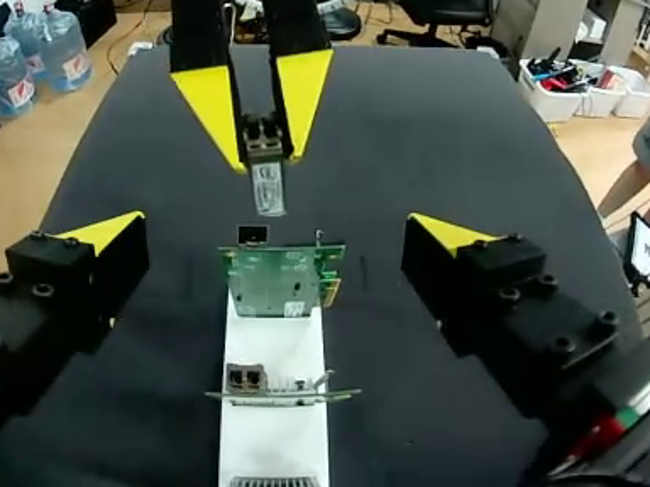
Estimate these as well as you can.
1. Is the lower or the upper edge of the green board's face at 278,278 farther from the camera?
lower
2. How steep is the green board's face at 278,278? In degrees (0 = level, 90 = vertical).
90°
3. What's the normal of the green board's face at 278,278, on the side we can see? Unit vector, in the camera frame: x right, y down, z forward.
x=0.10, y=0.88, z=-0.46
